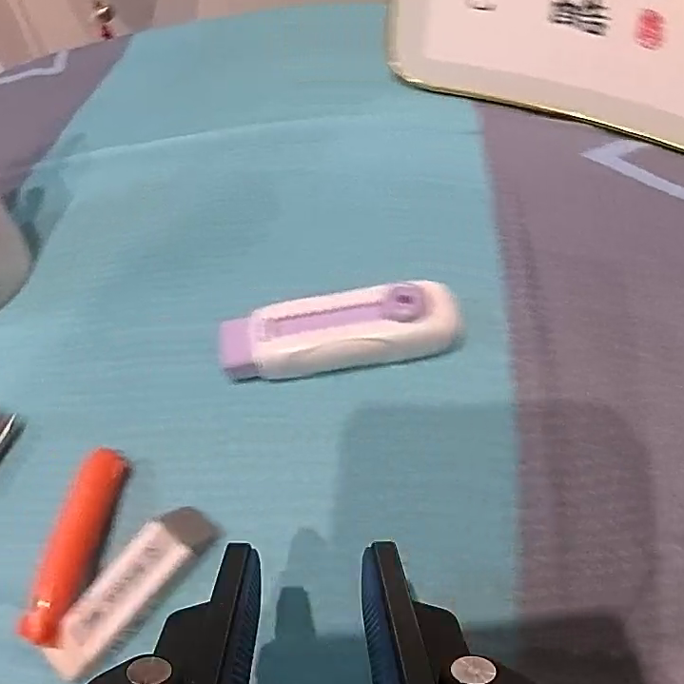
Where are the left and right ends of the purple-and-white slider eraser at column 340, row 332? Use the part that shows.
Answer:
column 219, row 355 and column 461, row 310
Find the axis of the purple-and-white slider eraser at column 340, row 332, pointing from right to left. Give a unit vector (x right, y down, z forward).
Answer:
[-0.98, 0.18, 0.04]
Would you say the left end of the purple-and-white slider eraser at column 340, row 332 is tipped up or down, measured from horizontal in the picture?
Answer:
down
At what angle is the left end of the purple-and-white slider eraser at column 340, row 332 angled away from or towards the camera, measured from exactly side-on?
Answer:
away by 2°
